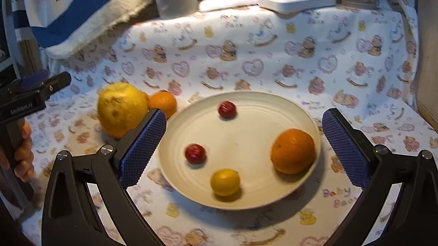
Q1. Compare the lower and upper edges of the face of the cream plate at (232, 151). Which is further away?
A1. upper

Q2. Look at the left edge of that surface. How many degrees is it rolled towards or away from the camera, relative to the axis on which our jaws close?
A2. 5° away

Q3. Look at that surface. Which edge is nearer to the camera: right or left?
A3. right

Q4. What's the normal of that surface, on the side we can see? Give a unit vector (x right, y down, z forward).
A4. (-0.16, -0.71, -0.68)

